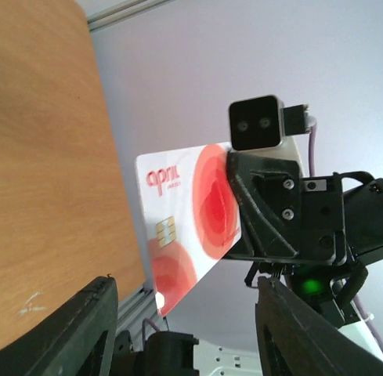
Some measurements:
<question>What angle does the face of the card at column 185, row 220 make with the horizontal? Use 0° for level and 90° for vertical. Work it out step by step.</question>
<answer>Normal (right, down, forward): [0.88, -0.08, -0.47]
Up: [0.95, -0.24, -0.19]
Result: 19°</answer>
